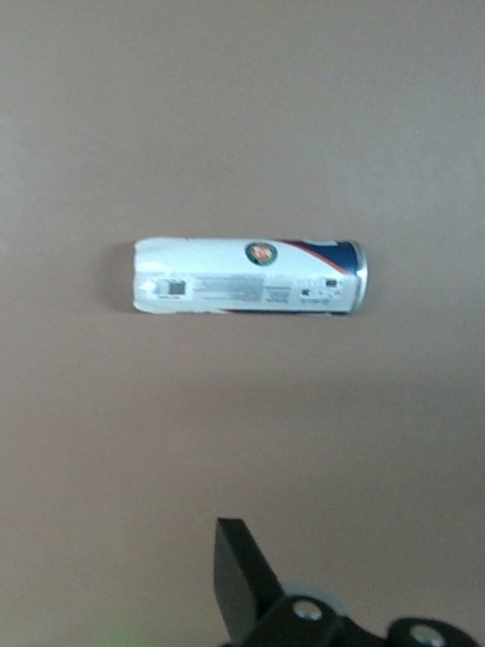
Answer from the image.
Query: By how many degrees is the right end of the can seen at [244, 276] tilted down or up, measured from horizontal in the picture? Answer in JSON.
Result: {"direction": "down", "degrees": 2}
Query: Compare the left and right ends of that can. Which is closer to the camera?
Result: left
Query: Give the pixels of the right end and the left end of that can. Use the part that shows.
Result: [366, 281] and [133, 273]
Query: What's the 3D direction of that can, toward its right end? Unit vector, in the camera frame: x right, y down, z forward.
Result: x=0.98, y=0.04, z=0.21
